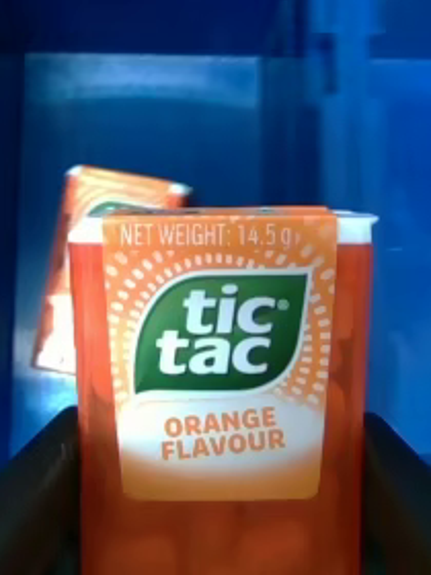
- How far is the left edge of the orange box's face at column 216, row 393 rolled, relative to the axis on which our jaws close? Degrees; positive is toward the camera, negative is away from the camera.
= 3
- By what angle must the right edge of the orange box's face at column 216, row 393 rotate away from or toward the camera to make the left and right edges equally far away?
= 0°
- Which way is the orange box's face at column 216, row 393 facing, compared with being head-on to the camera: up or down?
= down
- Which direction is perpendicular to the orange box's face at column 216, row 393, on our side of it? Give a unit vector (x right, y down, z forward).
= (0.00, 0.15, -0.99)
